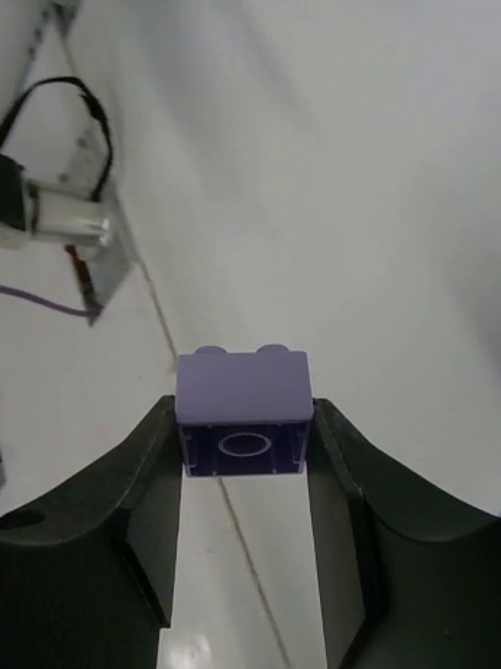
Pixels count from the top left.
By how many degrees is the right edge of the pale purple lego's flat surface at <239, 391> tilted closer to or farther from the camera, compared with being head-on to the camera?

closer to the camera by 2 deg

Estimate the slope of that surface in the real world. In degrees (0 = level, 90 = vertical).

58 deg

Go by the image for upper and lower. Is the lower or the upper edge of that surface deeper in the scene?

the upper edge

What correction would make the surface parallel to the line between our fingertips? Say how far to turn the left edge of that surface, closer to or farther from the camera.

turn it closer to the camera by 1 deg

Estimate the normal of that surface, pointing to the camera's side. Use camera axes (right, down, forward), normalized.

x=-0.02, y=-0.60, z=-0.80

